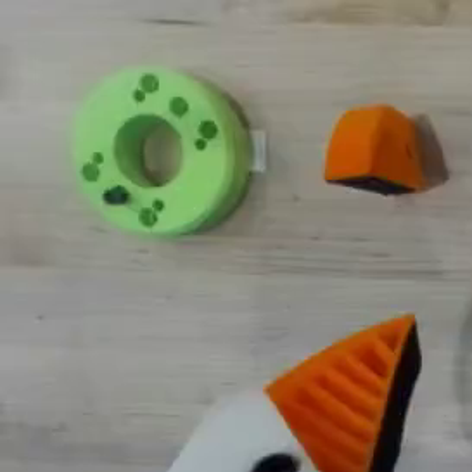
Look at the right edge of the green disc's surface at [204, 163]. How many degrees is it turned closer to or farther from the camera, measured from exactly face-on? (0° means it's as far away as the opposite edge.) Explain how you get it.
Normal (right, down, forward): x=-0.50, y=0.00, z=-0.87
Result: 32° closer.

